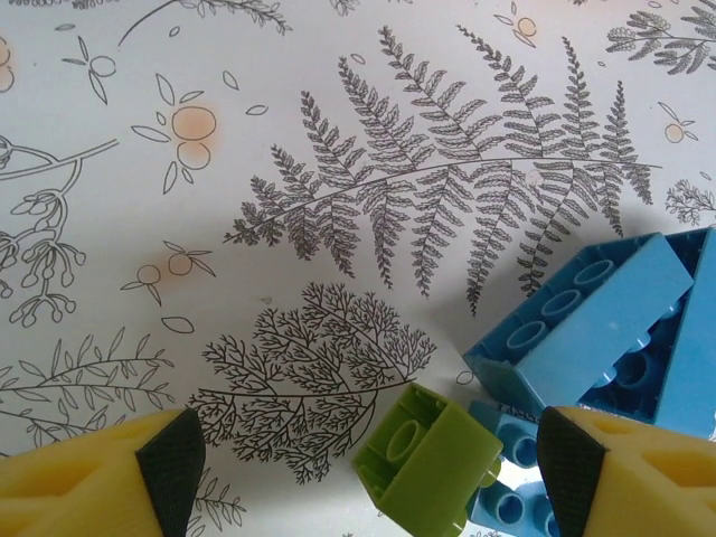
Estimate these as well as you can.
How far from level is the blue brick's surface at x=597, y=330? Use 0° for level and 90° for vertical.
2°
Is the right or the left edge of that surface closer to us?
The left edge
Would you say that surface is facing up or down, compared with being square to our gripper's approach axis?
Up
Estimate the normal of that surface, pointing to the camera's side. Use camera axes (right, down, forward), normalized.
[0.19, -0.11, -0.98]
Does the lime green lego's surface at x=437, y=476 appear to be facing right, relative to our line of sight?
Yes
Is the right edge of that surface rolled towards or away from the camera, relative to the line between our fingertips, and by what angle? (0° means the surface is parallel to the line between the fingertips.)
Away from the camera by 12°
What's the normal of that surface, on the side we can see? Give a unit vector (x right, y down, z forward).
[0.19, -0.09, -0.98]
